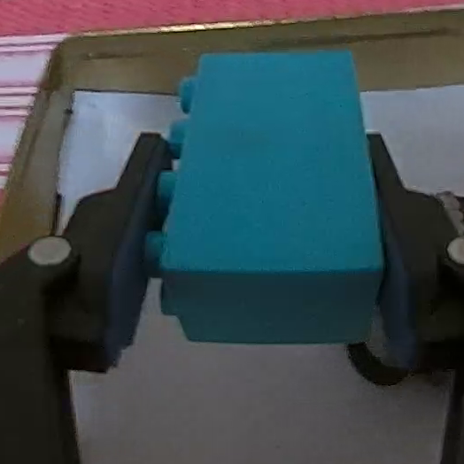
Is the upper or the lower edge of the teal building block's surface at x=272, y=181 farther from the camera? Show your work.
Normal (right, down, forward): [-0.08, -0.57, -0.82]
Result: upper
